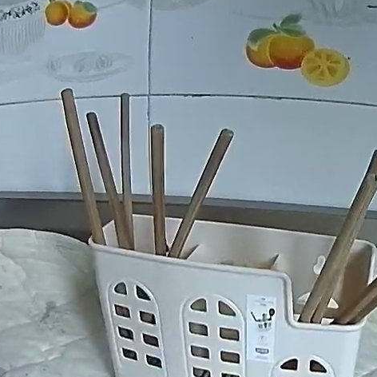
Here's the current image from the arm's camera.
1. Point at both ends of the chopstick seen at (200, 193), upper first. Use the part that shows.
(229, 129) and (172, 258)
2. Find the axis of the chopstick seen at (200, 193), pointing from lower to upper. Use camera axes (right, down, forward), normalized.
[0.32, -0.78, -0.53]
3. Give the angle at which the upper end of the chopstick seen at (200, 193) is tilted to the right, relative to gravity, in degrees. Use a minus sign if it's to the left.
21
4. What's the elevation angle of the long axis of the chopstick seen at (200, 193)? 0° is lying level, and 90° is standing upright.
64°
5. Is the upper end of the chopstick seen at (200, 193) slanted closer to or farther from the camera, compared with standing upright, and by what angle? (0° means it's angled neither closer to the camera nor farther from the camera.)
closer to the camera by 17°
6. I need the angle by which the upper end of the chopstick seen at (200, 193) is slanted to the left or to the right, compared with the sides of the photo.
to the right by 24°
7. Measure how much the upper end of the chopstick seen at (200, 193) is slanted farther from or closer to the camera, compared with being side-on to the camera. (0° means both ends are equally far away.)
closer to the camera by 33°
